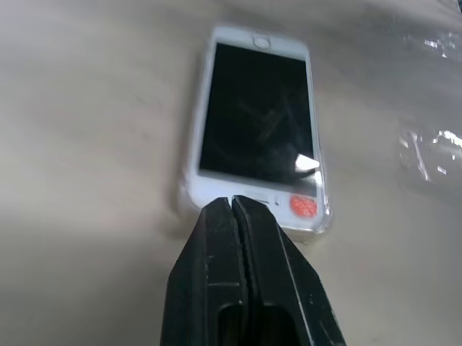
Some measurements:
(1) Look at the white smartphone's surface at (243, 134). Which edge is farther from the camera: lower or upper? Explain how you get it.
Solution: Normal (right, down, forward): [0.21, -0.58, -0.79]
Result: The upper edge.
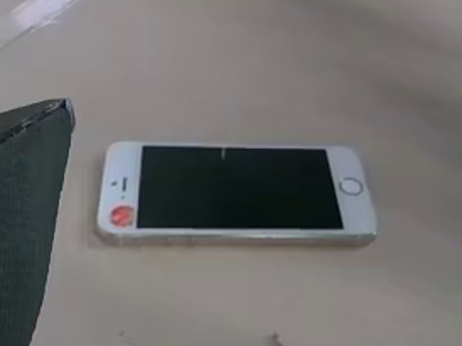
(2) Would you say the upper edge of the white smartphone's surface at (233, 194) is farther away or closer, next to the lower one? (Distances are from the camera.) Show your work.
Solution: Normal (right, down, forward): [0.06, -0.68, -0.73]
Result: Farther away.
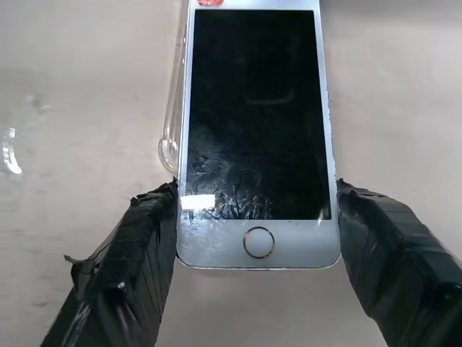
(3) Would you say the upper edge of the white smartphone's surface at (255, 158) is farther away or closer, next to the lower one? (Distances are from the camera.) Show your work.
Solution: Normal (right, down, forward): [-0.02, -0.27, -0.96]
Result: Farther away.
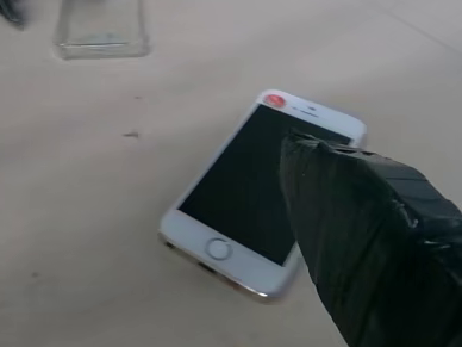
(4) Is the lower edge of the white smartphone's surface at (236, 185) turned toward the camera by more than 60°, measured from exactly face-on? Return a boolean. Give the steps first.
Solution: Normal (right, down, forward): [0.12, -0.63, -0.77]
Result: False
